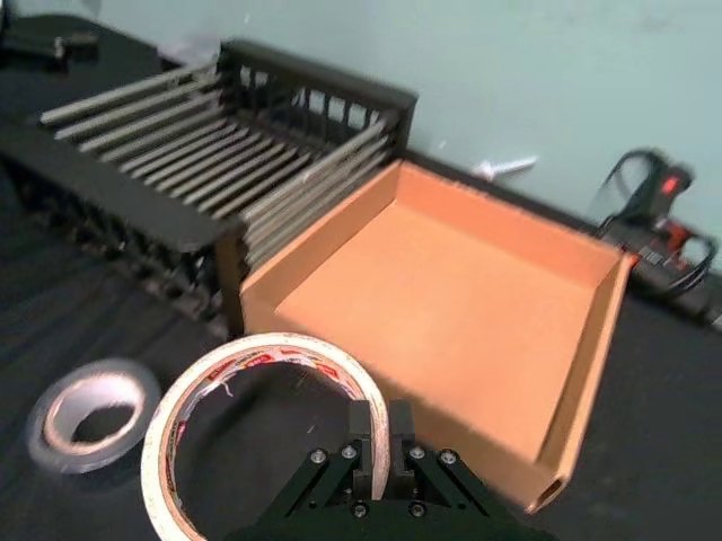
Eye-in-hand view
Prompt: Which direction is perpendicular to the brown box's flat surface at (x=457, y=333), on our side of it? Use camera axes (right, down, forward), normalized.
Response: [0.09, -0.73, -0.67]

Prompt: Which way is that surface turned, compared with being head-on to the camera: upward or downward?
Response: Up

